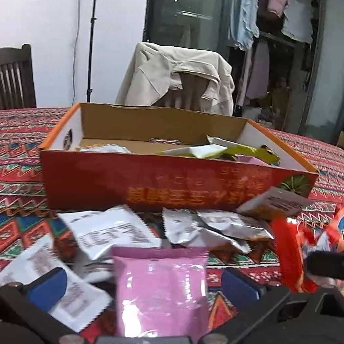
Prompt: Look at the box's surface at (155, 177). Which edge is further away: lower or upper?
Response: the lower edge

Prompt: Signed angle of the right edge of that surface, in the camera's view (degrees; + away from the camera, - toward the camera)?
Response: 7

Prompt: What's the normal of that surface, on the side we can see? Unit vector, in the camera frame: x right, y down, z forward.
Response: [0.16, 0.50, -0.85]

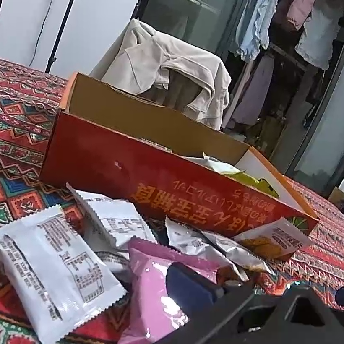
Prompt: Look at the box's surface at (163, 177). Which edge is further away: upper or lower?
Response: the lower edge

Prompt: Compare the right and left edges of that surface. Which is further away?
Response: the right edge

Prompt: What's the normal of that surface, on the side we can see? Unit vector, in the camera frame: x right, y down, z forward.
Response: [0.18, 0.49, -0.85]

